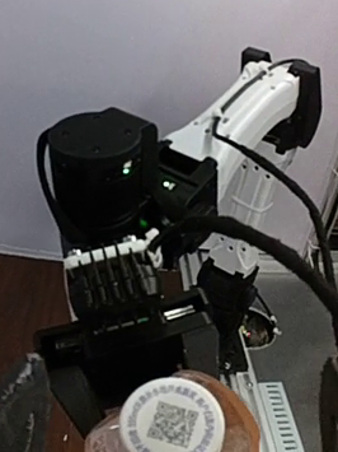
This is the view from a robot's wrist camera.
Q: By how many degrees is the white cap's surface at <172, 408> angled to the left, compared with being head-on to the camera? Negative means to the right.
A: 2
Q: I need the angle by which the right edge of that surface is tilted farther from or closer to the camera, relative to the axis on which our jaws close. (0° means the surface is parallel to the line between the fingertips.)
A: 1 degree closer.
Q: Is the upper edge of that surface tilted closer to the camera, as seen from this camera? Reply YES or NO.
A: NO
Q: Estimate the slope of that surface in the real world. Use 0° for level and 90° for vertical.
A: 17 degrees.
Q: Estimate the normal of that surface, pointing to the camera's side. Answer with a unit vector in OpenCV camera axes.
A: [-0.04, -0.70, -0.72]
